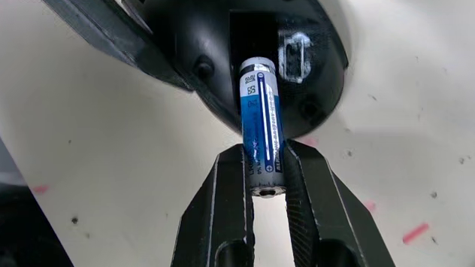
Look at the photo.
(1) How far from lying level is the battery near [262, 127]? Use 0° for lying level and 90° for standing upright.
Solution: 19 degrees
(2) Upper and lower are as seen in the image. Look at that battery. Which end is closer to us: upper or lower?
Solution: The lower end
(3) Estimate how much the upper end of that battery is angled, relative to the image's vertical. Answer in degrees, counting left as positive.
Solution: 6
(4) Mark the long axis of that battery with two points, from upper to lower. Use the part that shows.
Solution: [255, 57] and [268, 197]
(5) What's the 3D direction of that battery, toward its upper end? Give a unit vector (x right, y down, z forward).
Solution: (-0.05, -0.92, 0.40)
